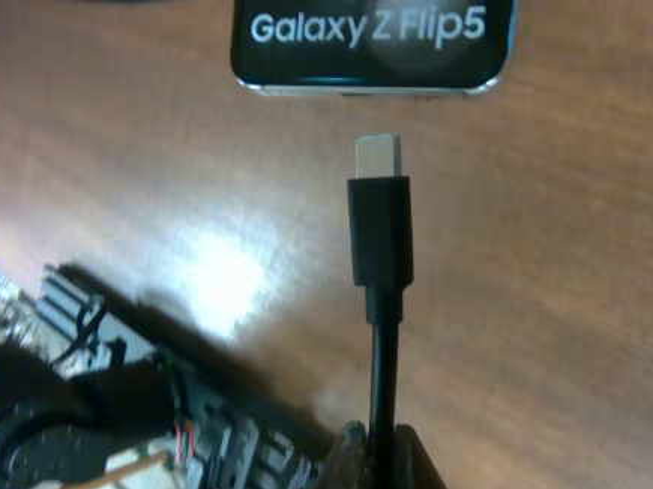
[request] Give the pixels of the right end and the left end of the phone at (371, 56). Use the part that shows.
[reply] (511, 57) and (229, 55)
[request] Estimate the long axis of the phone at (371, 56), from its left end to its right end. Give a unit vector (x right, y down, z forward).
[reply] (0.90, 0.12, -0.42)
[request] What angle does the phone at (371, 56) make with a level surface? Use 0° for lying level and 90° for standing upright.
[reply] 10°
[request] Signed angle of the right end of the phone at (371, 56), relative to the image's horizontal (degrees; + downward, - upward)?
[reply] 0
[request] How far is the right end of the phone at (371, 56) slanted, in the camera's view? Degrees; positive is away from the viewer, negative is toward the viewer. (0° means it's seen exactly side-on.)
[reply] -22
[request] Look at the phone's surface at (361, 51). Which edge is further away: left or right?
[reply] left
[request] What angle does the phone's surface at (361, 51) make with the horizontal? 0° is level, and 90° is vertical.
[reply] 11°
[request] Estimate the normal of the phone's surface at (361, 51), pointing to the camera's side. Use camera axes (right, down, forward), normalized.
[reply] (-0.42, 0.02, -0.91)
